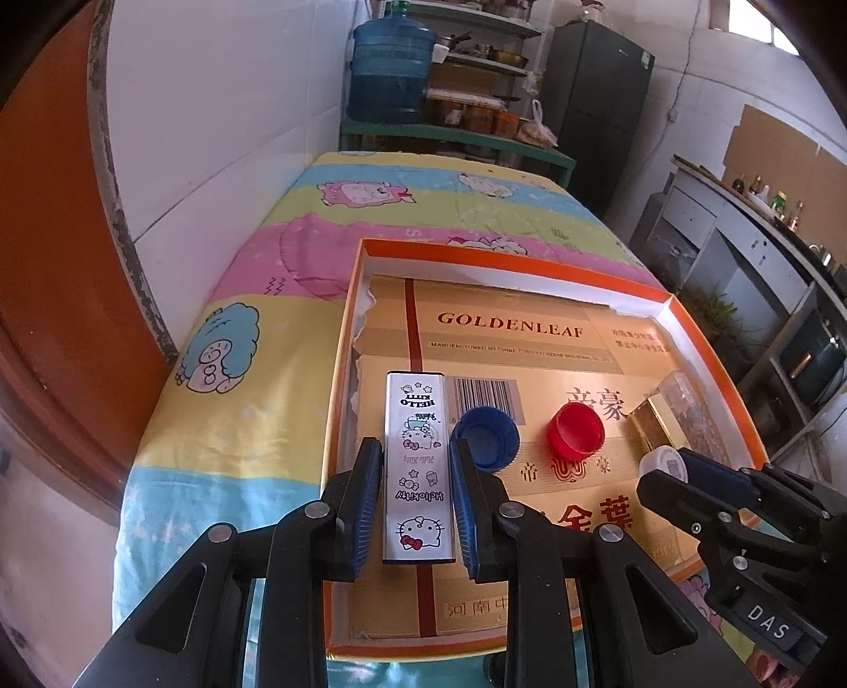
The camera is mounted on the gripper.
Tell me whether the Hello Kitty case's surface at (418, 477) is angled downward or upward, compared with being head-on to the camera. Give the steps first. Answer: Normal (right, down, forward): (0.08, -0.63, -0.77)
Result: Upward.
